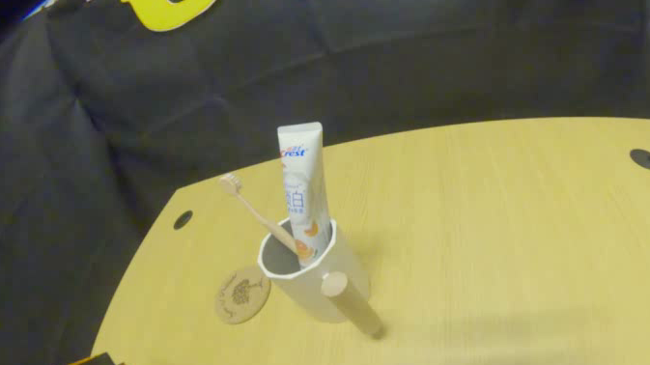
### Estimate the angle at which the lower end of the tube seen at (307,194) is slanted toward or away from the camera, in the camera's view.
Away from the camera by 10°.

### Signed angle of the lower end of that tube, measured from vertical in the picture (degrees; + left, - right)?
-8

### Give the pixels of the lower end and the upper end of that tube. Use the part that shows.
(318,265) and (299,123)

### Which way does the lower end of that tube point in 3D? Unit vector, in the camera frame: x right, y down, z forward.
[0.10, 0.99, 0.13]

